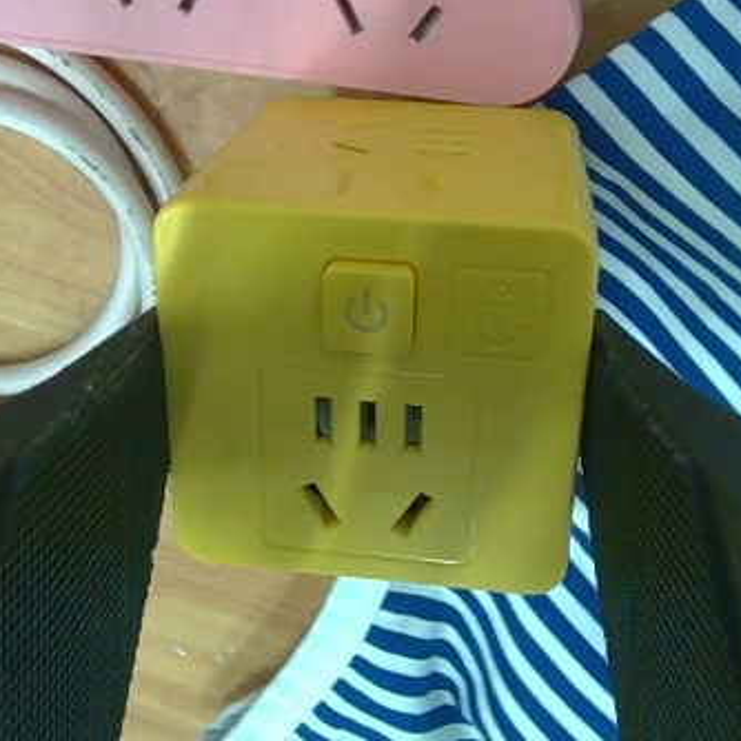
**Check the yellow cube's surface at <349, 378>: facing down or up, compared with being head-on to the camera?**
Down.

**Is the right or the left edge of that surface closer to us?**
The right edge.

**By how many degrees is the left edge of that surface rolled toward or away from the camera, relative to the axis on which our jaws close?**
Away from the camera by 4°.

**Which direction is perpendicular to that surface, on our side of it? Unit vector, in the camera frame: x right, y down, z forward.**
(-0.12, 0.47, -0.87)

